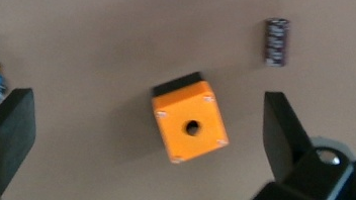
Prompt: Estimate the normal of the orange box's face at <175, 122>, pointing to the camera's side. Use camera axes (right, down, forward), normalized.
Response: (0.14, 0.45, -0.88)

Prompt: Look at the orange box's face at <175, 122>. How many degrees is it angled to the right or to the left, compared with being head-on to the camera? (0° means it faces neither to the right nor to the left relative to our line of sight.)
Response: To the right by 9°.

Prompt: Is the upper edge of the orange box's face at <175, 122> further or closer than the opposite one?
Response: Closer.

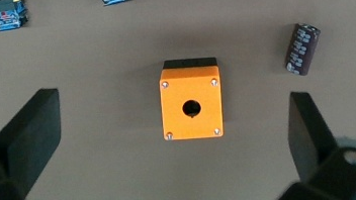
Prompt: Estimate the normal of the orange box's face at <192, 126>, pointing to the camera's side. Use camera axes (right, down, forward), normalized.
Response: (-0.06, 0.42, -0.90)

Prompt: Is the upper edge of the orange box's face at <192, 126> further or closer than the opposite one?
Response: Closer.

